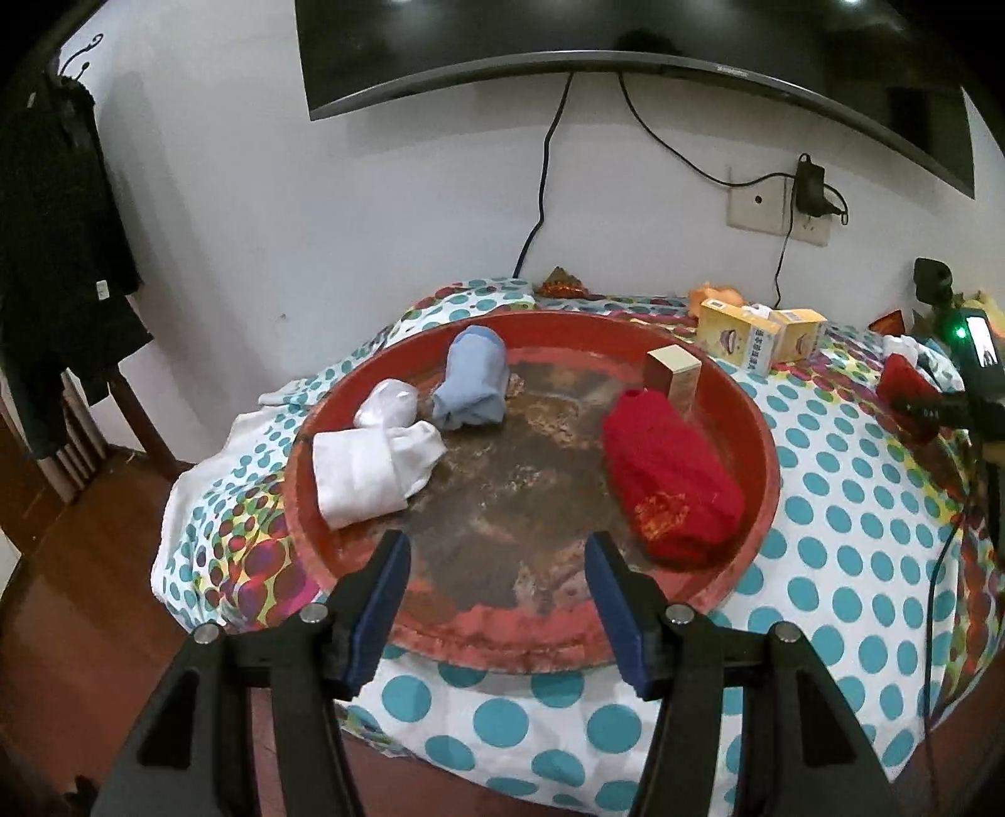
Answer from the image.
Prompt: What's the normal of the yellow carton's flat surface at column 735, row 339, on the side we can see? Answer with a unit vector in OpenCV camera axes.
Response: x=-0.77, y=0.45, z=-0.46

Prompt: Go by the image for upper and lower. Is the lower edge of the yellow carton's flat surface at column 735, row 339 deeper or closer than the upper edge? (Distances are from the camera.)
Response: deeper

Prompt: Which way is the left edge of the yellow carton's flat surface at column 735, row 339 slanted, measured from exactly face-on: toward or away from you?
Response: away

